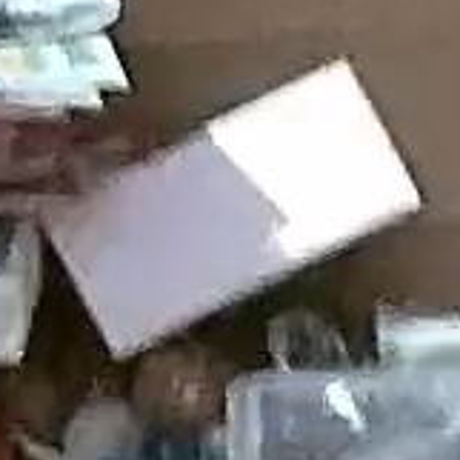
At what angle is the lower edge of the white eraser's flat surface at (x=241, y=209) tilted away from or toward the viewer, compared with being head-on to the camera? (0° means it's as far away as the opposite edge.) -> 1° toward
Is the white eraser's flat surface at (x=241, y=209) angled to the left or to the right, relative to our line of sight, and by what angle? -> 1° right
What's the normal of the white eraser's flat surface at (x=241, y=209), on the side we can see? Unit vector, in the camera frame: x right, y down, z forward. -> x=0.01, y=-0.01, z=-1.00
